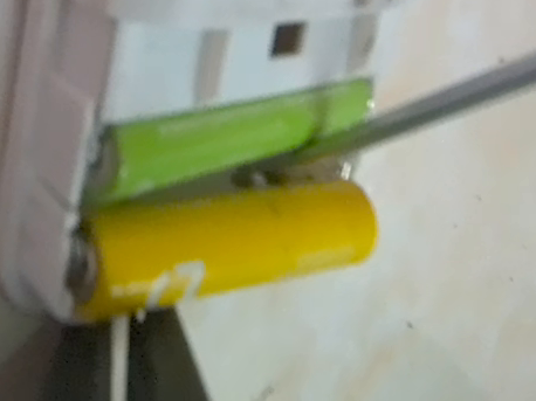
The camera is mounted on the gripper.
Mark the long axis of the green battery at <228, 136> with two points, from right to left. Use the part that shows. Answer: <376, 96> and <83, 175>
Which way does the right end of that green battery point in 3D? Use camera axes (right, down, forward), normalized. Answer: (0.74, -0.24, 0.63)
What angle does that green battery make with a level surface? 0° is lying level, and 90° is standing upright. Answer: 6 deg
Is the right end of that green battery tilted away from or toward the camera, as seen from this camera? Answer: away
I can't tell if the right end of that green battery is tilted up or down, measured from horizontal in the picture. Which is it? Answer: up
